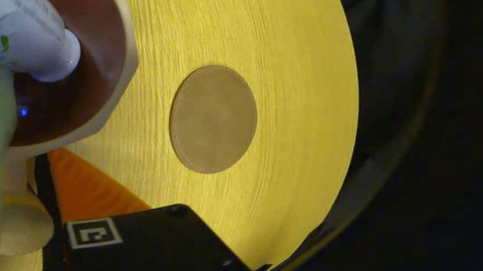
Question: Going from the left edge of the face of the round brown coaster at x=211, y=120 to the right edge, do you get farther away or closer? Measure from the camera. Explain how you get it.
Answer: Normal (right, down, forward): (0.73, 0.03, -0.68)
Result: Farther away

